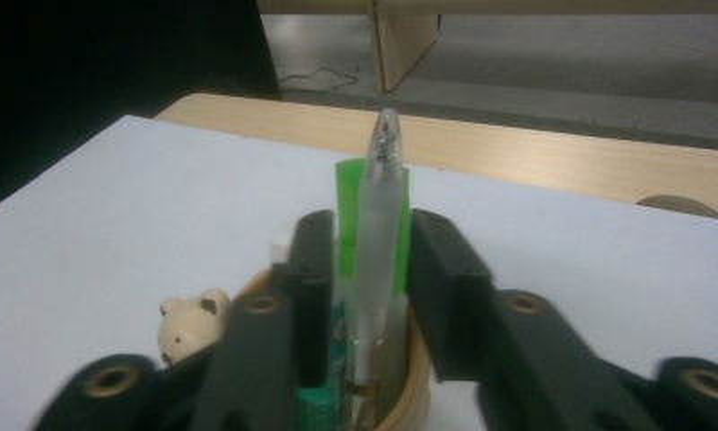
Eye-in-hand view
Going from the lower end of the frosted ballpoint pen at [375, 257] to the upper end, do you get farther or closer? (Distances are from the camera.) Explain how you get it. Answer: Ends: upper [389, 110]; lower [360, 414]
Axis, lower to upper (right, down, forward): x=0.06, y=-0.89, z=-0.44
Result: Closer.
